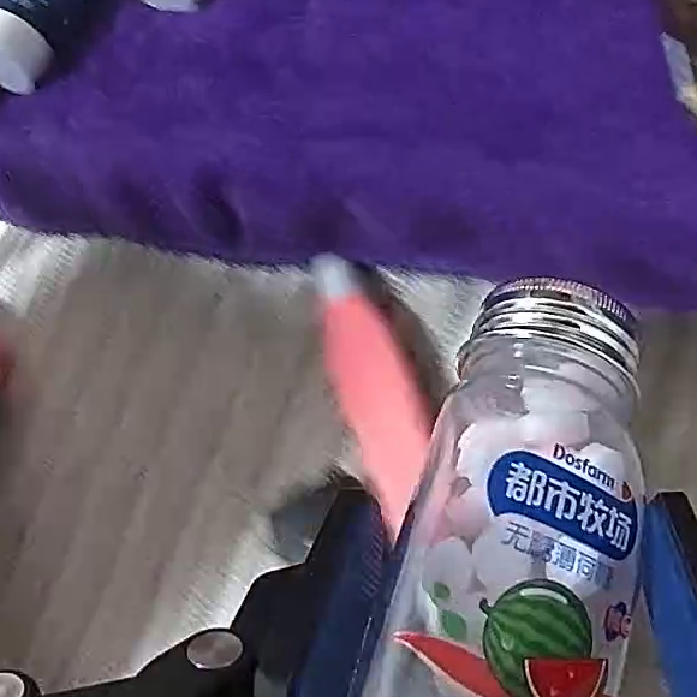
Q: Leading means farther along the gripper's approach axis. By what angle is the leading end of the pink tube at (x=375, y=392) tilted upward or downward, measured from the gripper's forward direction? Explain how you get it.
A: Ends: upper (x=336, y=256); lower (x=419, y=527)
Axis, lower to upper (right, down, forward): [-0.24, -0.85, 0.47]
Fingers: [0.21, -0.29, 0.93]
Result: 47° up.
